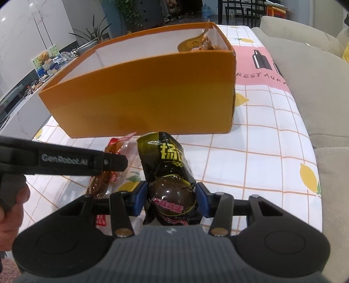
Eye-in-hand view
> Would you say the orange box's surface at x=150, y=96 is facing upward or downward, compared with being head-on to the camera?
Down.
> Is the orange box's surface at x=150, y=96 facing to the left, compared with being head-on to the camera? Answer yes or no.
Yes.
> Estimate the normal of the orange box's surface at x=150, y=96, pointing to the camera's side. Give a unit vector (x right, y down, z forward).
[-0.12, 0.76, -0.63]
